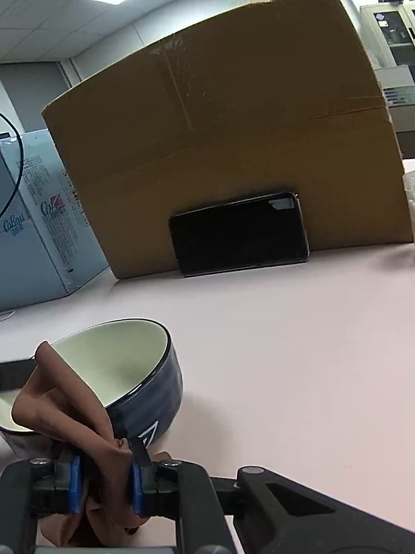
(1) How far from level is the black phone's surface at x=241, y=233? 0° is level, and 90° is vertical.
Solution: 76 deg
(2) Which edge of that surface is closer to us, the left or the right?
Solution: the right edge
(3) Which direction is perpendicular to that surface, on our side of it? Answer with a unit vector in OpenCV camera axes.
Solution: x=-0.42, y=0.19, z=-0.89
